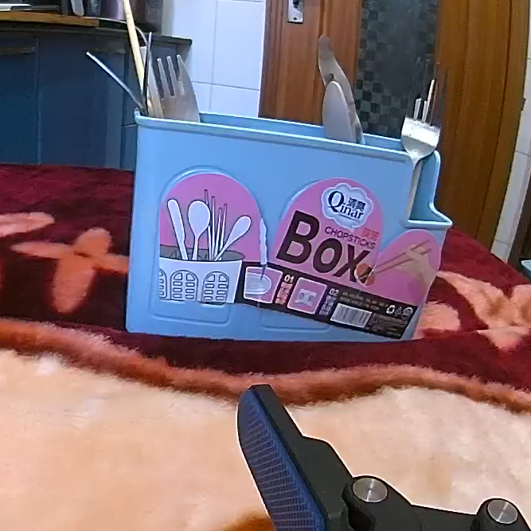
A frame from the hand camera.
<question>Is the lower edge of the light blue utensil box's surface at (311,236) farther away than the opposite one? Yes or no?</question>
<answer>Yes.</answer>
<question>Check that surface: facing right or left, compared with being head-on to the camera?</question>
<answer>Right.</answer>
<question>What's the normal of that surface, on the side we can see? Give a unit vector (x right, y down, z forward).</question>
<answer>[0.24, 0.41, -0.88]</answer>
